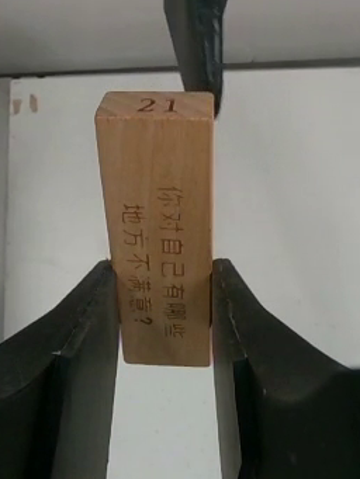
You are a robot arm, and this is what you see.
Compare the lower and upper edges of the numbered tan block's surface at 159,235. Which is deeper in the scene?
the lower edge
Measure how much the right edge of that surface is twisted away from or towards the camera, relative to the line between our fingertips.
0 degrees
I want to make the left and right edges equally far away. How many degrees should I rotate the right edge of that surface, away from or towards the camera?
turn it 3 degrees away from the camera
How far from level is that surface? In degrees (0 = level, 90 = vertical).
72 degrees
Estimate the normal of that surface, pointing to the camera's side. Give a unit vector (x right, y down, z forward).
(-0.01, 0.59, -0.80)
